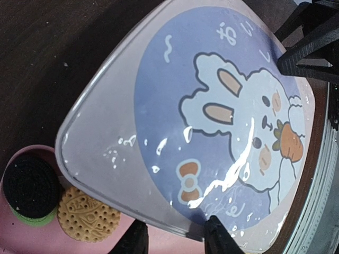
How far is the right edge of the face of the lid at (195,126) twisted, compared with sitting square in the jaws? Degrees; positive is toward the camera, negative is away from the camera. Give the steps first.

Normal (right, down, forward): [0.37, -0.09, -0.93]
Line between the fingertips: [1.00, 0.00, -0.04]
Result: -23

